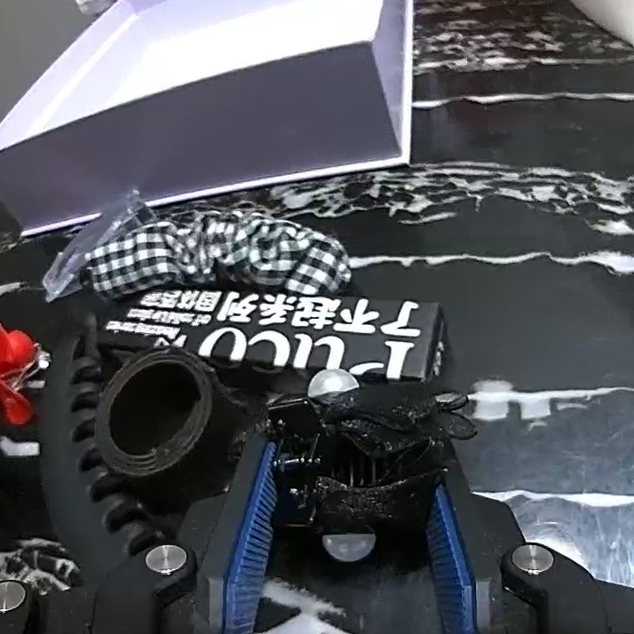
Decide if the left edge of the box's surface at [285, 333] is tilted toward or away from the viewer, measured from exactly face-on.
away

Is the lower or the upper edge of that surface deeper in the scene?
upper

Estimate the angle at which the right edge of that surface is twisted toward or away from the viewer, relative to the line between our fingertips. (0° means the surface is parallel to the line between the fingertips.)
toward by 15°

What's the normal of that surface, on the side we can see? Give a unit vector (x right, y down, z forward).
x=-0.31, y=-0.57, z=-0.77

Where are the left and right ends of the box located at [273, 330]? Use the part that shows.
[101, 312] and [444, 346]

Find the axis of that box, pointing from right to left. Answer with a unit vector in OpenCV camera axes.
x=-0.91, y=-0.08, z=0.42

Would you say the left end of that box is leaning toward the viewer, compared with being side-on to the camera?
no

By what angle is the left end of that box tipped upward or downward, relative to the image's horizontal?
up by 6°

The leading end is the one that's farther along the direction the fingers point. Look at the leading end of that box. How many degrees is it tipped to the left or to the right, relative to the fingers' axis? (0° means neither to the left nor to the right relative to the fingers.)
left by 68°

